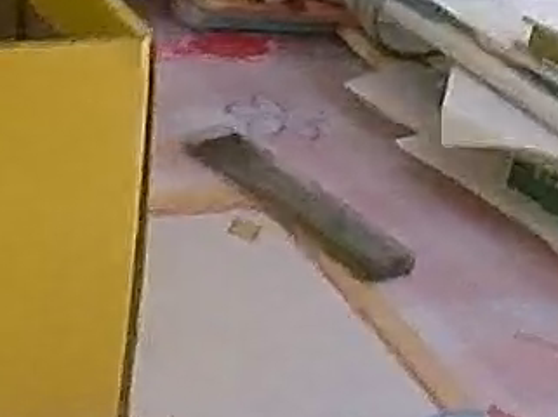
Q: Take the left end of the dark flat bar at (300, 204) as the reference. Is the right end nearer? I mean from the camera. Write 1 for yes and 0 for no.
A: 1
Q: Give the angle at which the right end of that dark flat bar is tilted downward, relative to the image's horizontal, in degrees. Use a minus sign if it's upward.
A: 36
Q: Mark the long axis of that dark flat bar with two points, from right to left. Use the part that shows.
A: (404, 281) and (193, 130)
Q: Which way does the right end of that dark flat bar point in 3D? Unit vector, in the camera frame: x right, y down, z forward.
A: [0.61, 0.43, -0.67]
